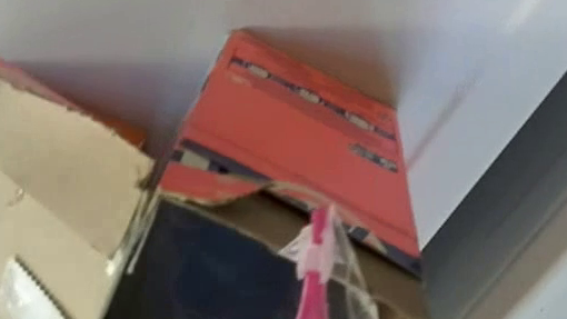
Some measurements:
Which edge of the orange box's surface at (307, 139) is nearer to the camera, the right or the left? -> Left.
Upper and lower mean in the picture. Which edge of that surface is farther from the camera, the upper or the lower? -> Upper.
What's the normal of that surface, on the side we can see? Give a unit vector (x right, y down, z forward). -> x=0.47, y=-0.81, z=-0.35
